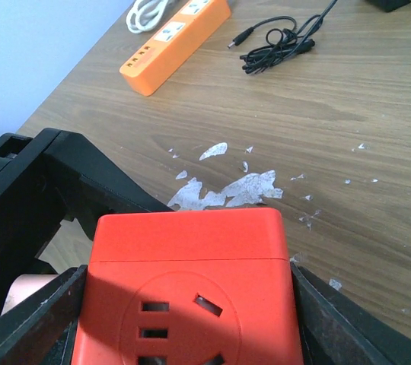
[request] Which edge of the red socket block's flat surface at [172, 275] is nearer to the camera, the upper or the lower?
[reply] Lower
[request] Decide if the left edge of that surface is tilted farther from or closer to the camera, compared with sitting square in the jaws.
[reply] Farther
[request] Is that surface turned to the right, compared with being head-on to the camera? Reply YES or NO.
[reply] NO
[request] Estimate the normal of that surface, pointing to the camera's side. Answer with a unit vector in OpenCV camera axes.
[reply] [-0.11, -0.51, -0.85]
